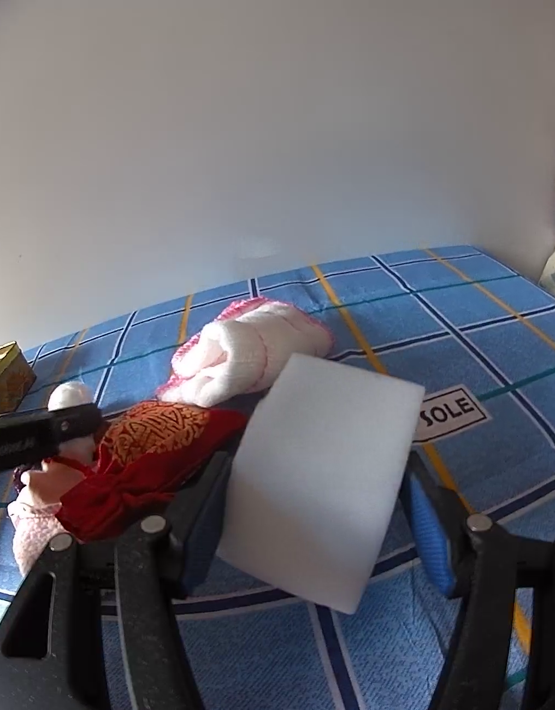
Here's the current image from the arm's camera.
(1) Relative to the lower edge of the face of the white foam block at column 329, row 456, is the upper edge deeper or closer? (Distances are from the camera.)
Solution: Deeper.
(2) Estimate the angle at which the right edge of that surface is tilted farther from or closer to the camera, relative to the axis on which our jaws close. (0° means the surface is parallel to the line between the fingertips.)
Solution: Closer to the camera by 5 degrees.
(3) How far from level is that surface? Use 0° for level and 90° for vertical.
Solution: 14 degrees.
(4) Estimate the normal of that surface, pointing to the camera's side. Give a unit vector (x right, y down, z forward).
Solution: [-0.17, -0.65, -0.74]
